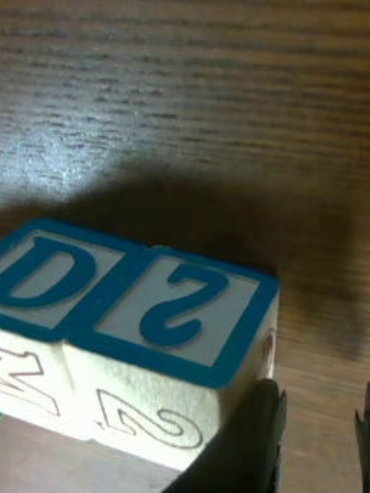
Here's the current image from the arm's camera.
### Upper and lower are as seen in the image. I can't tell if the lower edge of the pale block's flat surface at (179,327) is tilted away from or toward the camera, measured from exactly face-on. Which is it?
toward

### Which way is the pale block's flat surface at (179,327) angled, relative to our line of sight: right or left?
left

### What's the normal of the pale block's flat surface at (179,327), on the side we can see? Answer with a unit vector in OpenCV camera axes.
[-0.10, -0.77, -0.63]

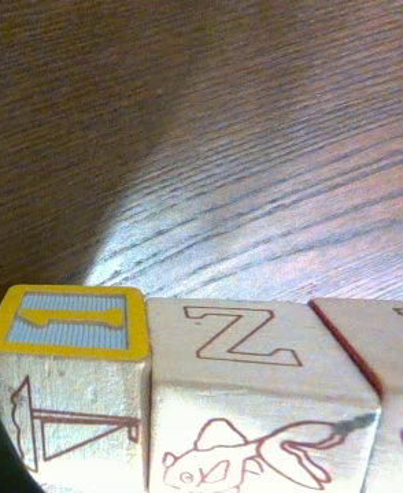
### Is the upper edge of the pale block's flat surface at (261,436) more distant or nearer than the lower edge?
nearer

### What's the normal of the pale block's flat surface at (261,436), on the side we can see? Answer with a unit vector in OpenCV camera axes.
[0.20, 0.37, -0.91]

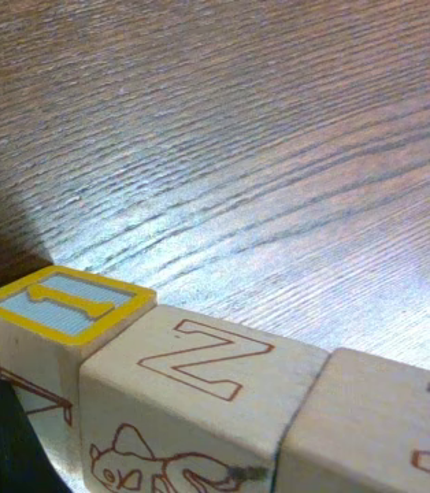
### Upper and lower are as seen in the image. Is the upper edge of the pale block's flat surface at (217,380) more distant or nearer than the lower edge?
more distant

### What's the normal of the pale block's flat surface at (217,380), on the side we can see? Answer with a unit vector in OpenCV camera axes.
[0.08, -0.92, -0.39]

